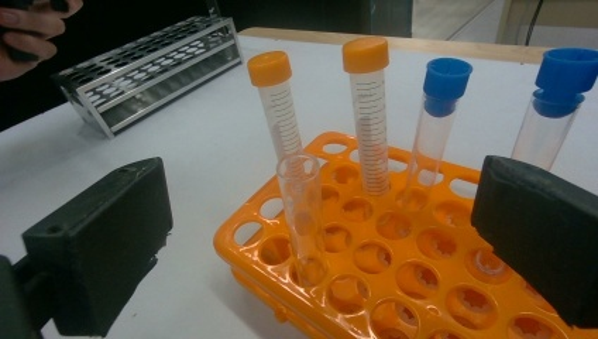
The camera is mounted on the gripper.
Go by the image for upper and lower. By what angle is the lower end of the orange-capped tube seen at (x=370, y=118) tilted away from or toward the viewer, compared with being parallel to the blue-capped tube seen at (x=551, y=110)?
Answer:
5 degrees toward the viewer
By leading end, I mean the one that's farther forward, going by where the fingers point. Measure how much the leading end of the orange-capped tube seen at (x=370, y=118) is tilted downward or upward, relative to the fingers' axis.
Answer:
72 degrees downward
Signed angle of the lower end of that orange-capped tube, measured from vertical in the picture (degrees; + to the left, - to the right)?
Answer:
-4
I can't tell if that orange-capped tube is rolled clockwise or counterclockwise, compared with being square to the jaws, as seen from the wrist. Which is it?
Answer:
Counterclockwise
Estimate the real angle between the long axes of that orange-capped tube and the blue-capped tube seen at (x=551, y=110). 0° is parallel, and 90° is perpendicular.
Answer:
5 degrees
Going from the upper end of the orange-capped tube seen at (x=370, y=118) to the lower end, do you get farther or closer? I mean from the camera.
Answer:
Farther
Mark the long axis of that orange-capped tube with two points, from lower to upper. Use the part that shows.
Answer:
(x=376, y=194) and (x=364, y=38)
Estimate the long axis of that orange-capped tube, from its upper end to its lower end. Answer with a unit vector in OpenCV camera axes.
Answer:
[0.20, 0.80, 0.57]
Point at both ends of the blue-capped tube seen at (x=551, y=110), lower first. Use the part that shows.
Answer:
(x=531, y=166) and (x=575, y=48)
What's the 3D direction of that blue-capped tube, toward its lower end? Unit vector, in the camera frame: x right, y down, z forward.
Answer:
[0.22, 0.73, 0.64]
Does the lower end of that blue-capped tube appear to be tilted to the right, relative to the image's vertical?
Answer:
No
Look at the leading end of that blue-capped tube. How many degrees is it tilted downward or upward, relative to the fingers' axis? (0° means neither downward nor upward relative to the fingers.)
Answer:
67 degrees downward
